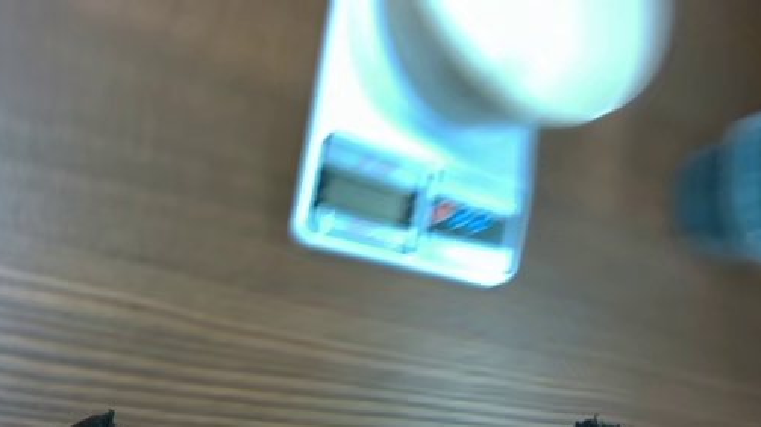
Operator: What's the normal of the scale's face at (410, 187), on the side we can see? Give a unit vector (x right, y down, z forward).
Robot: (0.45, -0.07, -0.89)
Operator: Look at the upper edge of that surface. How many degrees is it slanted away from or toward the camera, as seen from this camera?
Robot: 8° away
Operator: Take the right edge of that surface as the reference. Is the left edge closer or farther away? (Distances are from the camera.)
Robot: closer
